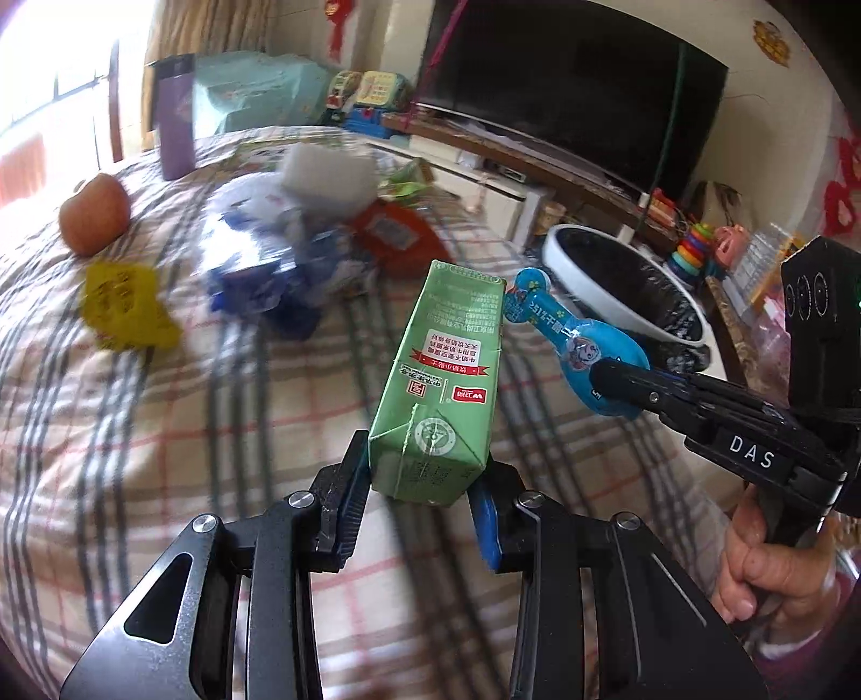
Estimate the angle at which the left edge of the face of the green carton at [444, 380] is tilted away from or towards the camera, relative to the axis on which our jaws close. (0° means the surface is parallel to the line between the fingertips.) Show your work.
Normal (right, down, forward): [0.13, -0.62, -0.78]
Line between the fingertips: [1.00, 0.01, 0.06]
Result: Towards by 5 degrees
